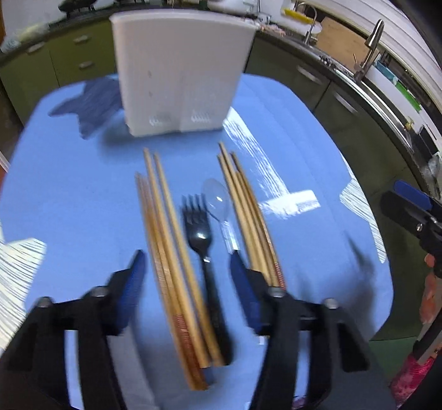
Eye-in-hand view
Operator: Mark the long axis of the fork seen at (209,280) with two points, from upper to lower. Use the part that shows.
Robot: (189,195) and (228,364)
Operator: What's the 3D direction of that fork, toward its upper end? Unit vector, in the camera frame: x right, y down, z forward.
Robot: (-0.27, -0.89, 0.37)
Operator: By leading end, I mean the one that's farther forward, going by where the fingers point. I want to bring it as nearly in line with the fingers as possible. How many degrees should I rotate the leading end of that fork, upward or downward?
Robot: turn it 50° downward
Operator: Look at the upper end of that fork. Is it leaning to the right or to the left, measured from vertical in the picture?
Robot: to the left
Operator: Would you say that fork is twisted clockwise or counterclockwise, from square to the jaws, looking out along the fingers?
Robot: counterclockwise
